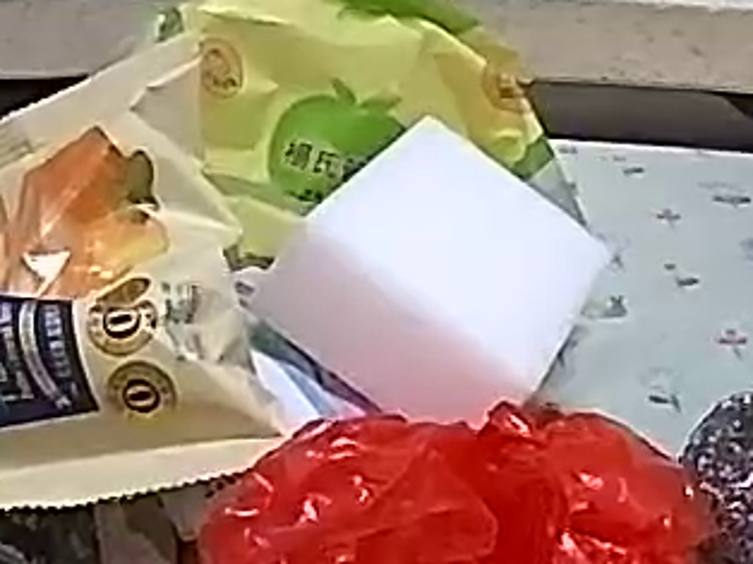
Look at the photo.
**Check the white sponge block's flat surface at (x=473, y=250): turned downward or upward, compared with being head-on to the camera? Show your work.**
Normal (right, down, forward): [0.49, -0.72, -0.49]
Result: Upward.

